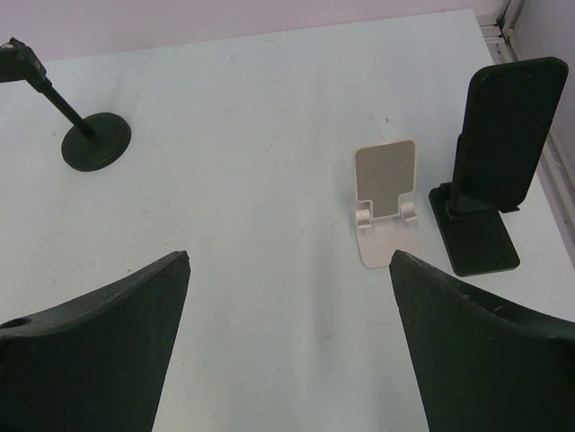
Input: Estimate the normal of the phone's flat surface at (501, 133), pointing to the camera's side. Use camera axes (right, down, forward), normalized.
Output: [-0.02, 0.65, -0.76]
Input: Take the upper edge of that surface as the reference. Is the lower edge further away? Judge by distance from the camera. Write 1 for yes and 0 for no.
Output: 1
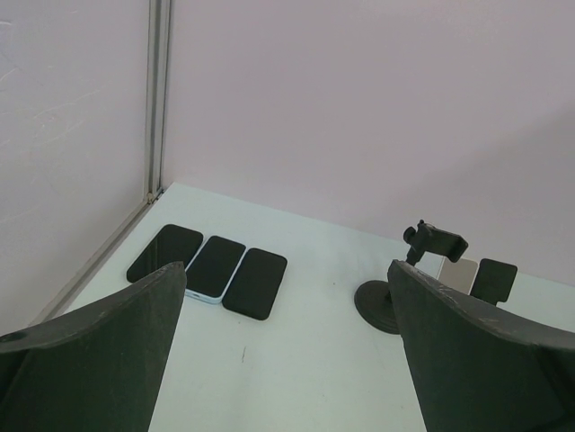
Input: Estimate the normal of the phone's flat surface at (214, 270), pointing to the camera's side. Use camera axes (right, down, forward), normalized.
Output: [0.24, -0.81, -0.53]
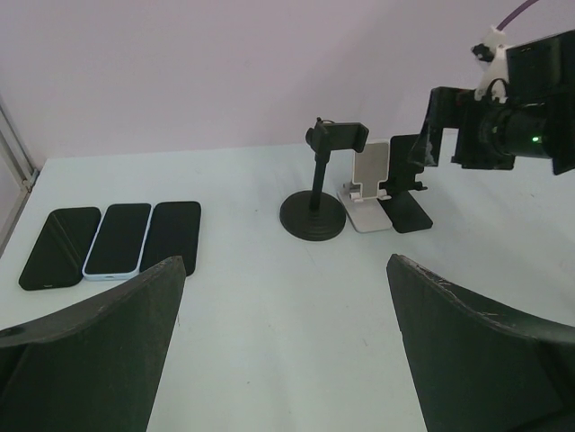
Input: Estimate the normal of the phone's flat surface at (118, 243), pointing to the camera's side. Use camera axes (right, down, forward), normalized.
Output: [0.07, -0.73, -0.68]
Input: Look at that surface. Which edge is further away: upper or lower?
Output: upper
